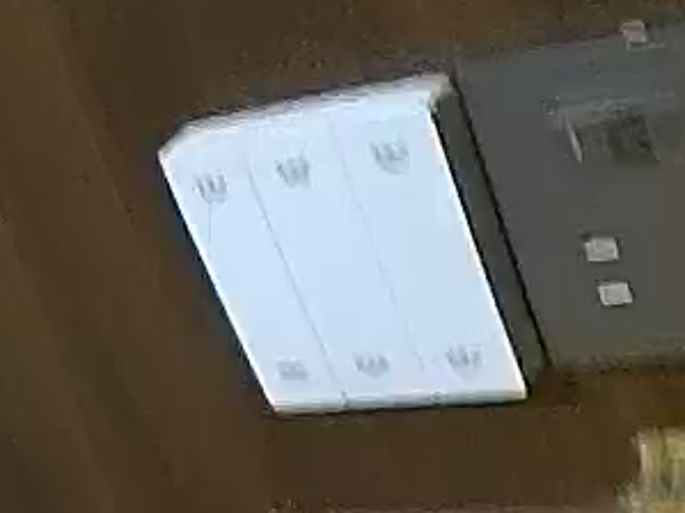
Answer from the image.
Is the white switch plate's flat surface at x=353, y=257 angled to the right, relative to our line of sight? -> no
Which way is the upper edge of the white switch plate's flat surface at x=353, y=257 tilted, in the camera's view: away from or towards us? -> towards
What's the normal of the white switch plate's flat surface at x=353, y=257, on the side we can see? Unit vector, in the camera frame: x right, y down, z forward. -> (-0.47, 0.49, -0.73)
